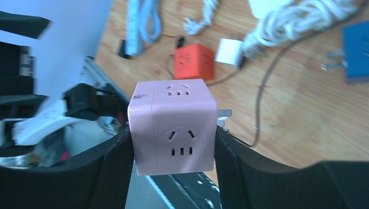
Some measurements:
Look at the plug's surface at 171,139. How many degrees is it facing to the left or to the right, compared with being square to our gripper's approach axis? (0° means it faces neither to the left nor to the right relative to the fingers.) 4° right
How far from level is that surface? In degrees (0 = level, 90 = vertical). 50°
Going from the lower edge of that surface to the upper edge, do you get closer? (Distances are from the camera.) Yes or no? Yes
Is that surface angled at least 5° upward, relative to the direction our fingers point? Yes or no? Yes
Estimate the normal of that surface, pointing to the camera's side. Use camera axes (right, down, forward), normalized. (0.07, 0.40, -0.91)
